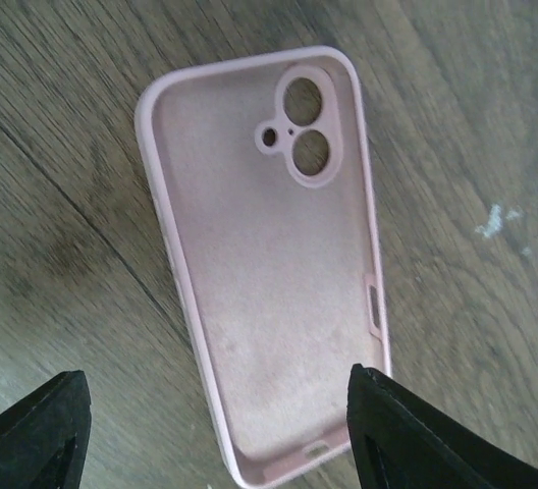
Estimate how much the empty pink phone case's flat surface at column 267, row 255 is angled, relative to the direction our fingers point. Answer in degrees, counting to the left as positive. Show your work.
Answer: Normal (right, down, forward): [0.49, 0.16, -0.86]
Fingers: [-0.12, -0.41, 0.90]
Result: -23
